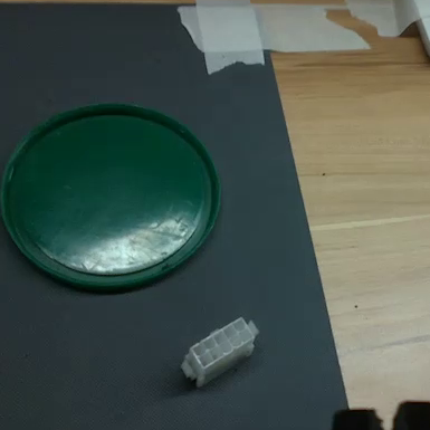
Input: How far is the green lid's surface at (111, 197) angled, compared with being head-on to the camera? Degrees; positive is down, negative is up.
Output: -29
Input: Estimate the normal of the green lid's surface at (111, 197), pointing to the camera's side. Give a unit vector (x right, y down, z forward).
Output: x=0.09, y=-0.46, z=-0.89
